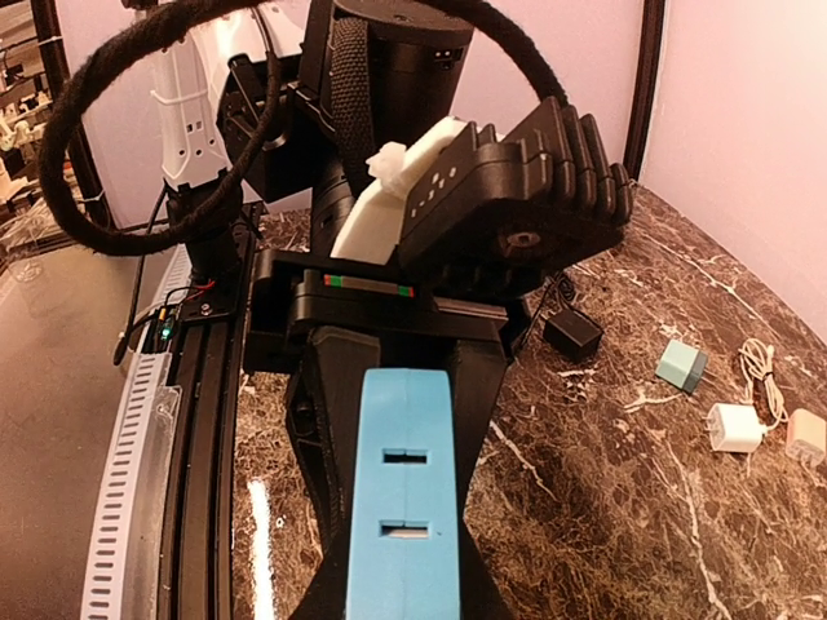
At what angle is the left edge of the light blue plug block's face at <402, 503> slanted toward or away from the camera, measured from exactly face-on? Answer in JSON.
{"direction": "toward", "degrees": 3}

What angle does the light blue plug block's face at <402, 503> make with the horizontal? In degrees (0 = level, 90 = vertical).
6 degrees.

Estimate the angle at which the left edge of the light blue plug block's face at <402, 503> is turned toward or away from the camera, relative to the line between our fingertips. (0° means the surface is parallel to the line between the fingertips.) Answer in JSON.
{"direction": "toward", "degrees": 3}

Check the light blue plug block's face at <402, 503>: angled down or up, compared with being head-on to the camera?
Up.

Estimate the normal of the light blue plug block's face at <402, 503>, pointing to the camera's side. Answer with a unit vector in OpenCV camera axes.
[0.06, -0.73, -0.69]

